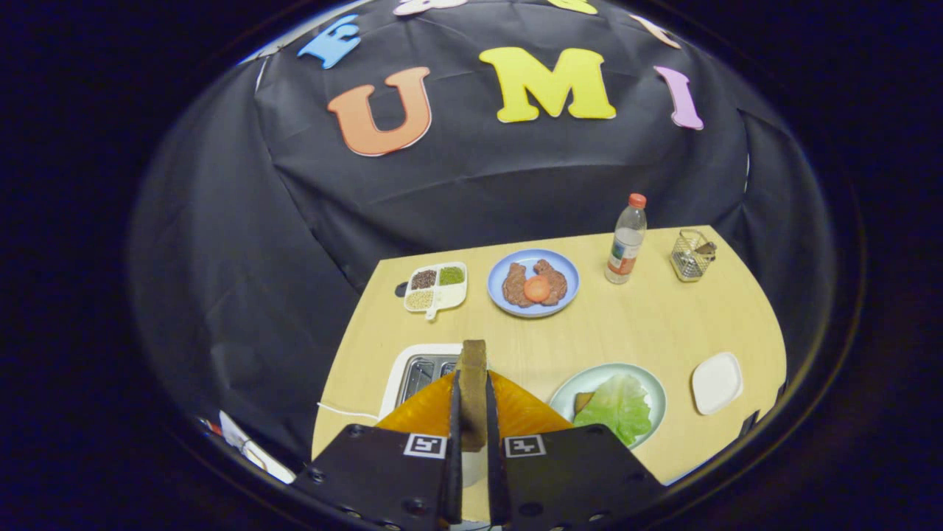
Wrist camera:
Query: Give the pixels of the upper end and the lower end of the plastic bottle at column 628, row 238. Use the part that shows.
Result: column 637, row 193 and column 614, row 283
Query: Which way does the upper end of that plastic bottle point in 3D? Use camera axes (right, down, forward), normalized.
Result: (-0.13, -0.80, -0.58)
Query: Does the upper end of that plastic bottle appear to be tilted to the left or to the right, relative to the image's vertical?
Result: to the right
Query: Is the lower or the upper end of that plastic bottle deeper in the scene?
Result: the lower end
